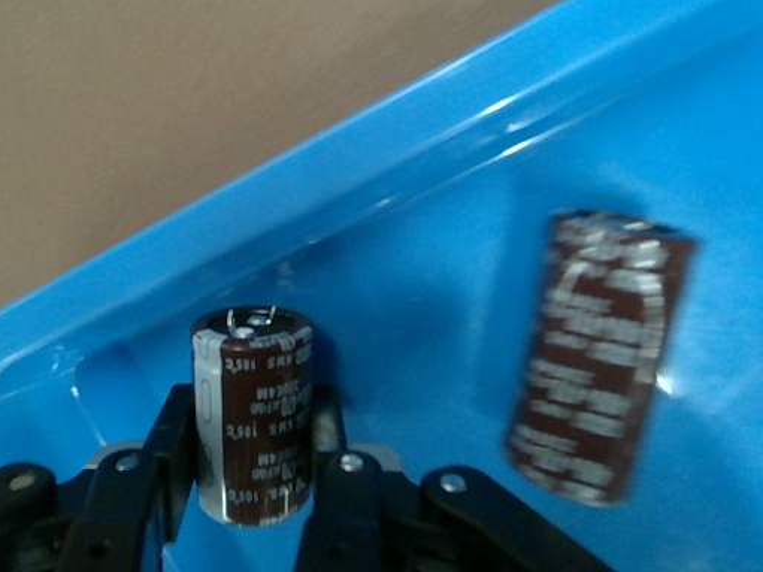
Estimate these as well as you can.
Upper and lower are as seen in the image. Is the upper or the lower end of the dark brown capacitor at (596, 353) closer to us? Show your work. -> Ends: upper (633, 218); lower (556, 492)
Axis, lower to upper (right, down, forward): [0.18, -0.94, -0.30]
Result: the upper end
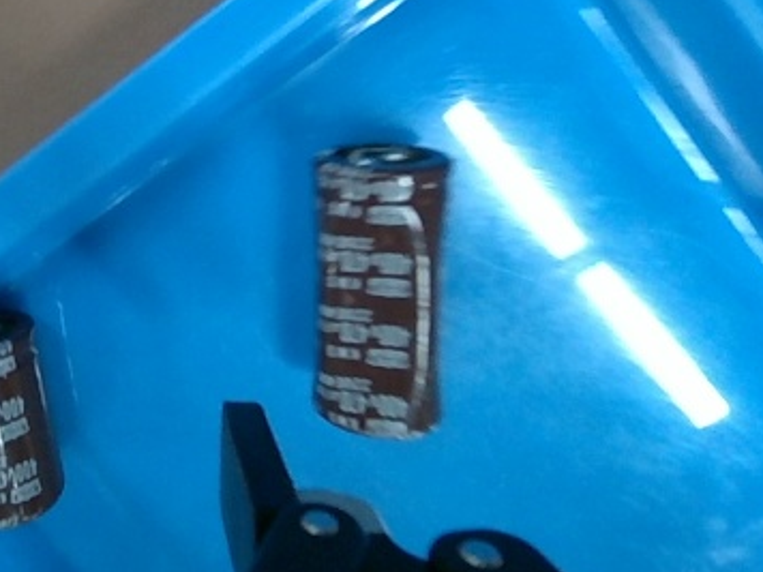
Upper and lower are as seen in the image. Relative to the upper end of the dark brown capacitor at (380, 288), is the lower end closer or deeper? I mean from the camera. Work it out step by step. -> Ends: lower (382, 437); upper (377, 146)
Axis, upper to lower (right, down, forward): [-0.01, 0.93, 0.37]
Result: deeper
